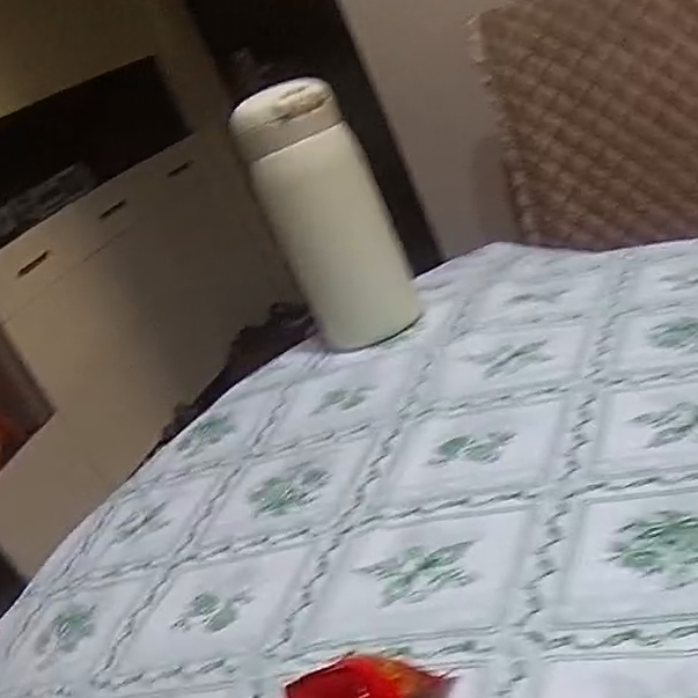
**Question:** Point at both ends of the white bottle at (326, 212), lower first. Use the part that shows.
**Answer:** (379, 341) and (275, 85)

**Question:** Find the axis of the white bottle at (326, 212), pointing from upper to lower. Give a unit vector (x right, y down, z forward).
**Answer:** (0.37, 0.87, 0.33)

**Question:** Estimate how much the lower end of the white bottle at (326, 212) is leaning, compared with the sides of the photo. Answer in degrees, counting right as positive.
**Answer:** 22

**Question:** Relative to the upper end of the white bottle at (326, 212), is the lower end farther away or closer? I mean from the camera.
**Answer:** Farther away

